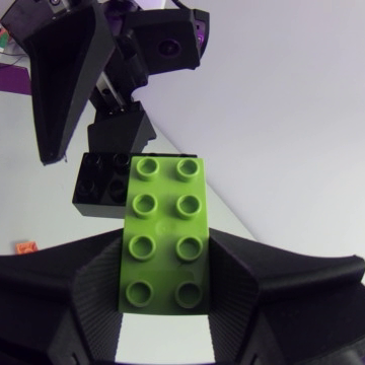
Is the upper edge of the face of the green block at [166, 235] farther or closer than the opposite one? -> farther
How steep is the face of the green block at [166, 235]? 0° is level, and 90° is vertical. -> 45 degrees
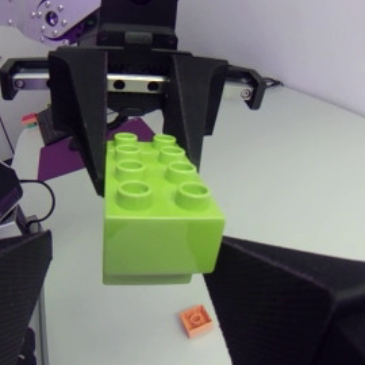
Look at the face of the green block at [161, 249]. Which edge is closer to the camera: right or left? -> the left edge
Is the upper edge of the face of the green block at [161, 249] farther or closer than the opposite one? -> closer
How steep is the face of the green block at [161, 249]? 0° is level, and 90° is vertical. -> 84 degrees
